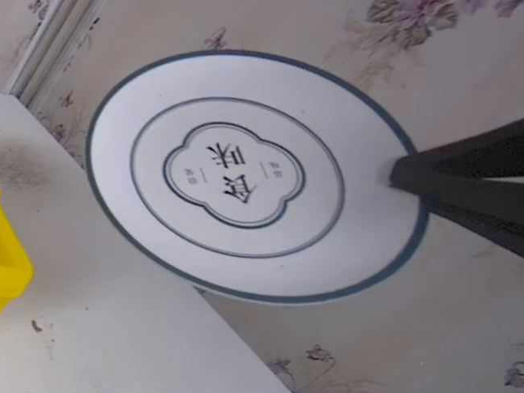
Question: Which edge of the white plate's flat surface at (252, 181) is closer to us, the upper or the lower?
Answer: Lower.

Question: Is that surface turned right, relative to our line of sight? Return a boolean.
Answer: True

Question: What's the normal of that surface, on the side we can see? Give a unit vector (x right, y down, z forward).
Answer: (0.44, -0.59, -0.68)

